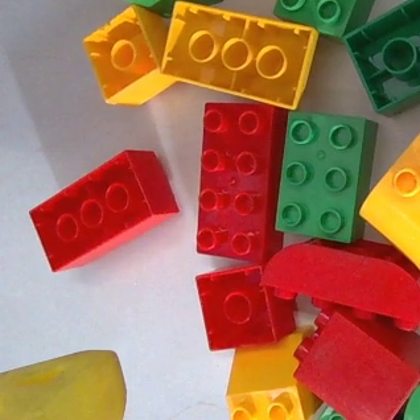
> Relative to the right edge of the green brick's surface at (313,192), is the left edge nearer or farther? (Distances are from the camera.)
Farther.
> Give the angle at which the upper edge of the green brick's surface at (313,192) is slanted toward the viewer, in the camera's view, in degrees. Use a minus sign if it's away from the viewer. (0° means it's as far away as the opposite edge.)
2
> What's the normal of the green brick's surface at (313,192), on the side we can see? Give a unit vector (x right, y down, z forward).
[-0.52, 0.07, -0.85]
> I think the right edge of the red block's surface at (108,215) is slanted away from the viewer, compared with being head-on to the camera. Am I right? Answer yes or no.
No.
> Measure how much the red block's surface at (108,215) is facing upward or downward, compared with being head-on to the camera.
Down by 1°.
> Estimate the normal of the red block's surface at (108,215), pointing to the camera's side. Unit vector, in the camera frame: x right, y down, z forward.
[-0.57, 0.01, -0.82]
